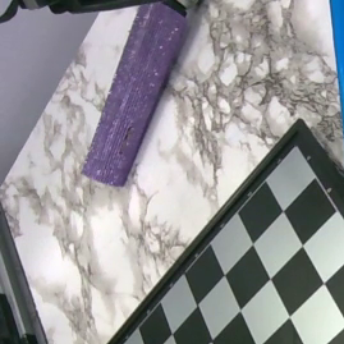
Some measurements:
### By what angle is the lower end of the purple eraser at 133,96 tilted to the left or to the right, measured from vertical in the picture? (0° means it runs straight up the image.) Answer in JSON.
{"direction": "left", "degrees": 20}

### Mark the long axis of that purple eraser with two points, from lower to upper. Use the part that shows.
102,182 and 166,5

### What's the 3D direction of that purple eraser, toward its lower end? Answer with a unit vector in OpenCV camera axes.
x=-0.37, y=0.92, z=0.10

